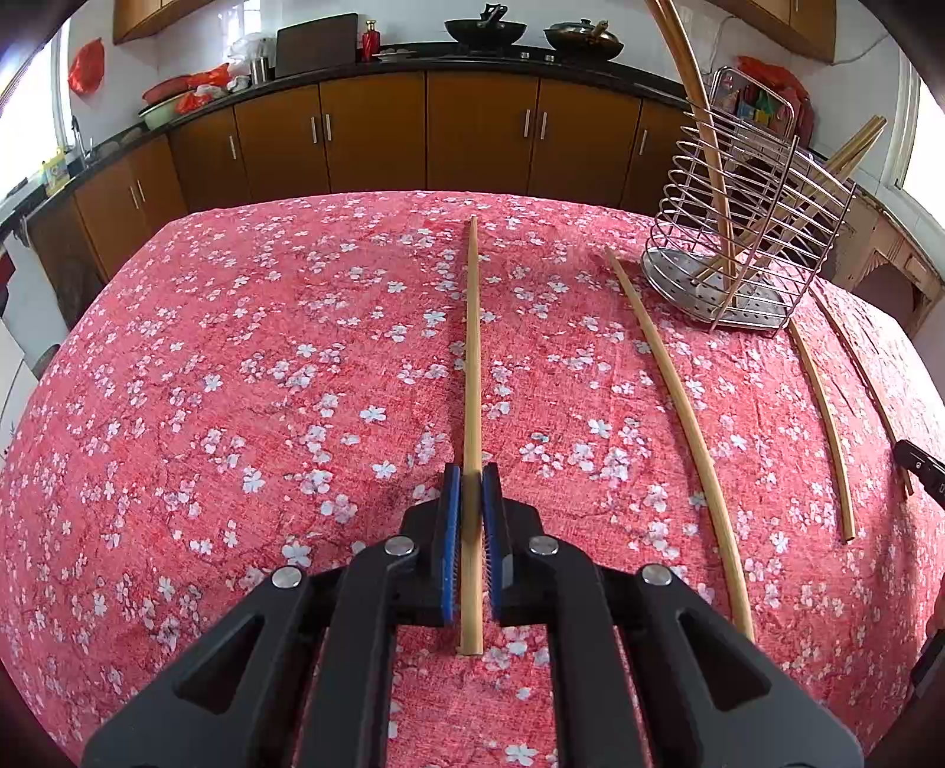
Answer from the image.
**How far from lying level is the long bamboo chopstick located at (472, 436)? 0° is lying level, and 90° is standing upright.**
1°

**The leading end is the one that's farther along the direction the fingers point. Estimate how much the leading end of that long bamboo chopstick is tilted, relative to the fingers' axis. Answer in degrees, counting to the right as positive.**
1

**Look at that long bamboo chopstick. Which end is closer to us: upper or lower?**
Lower

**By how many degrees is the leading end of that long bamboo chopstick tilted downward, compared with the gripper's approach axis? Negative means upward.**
-35

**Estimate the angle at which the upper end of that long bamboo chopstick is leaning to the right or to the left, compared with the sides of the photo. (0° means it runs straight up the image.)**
0°

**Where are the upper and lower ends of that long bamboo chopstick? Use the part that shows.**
(473, 215) and (471, 654)

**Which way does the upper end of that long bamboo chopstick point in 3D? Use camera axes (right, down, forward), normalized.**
x=0.00, y=-0.77, z=0.64

